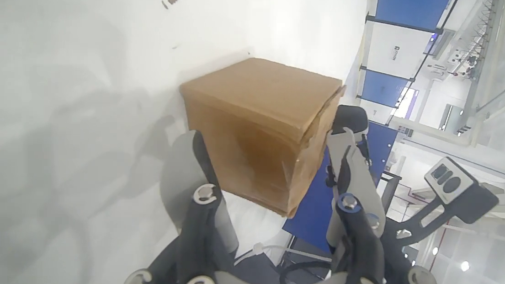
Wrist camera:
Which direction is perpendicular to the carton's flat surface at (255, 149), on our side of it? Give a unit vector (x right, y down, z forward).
x=-0.53, y=0.51, z=-0.68
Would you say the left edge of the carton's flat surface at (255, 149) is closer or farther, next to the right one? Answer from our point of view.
farther
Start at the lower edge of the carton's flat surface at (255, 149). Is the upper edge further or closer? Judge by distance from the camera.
closer
